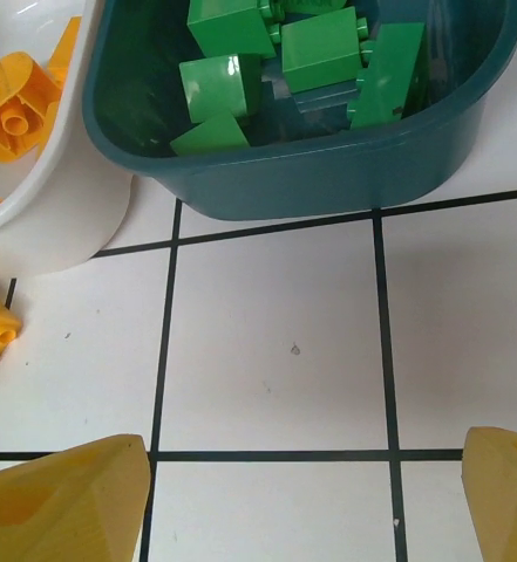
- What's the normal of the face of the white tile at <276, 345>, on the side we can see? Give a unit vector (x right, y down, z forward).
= (-0.35, -0.35, -0.87)
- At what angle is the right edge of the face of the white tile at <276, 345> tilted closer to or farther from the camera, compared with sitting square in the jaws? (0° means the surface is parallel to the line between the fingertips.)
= 15 deg closer
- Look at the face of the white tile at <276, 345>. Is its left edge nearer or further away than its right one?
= further away
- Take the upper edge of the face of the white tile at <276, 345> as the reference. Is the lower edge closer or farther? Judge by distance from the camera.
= closer
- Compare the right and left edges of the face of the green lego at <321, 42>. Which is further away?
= left
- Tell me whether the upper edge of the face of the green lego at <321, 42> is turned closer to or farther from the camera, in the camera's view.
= farther
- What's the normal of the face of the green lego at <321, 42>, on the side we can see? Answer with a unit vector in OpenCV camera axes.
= (-0.34, -0.31, -0.89)
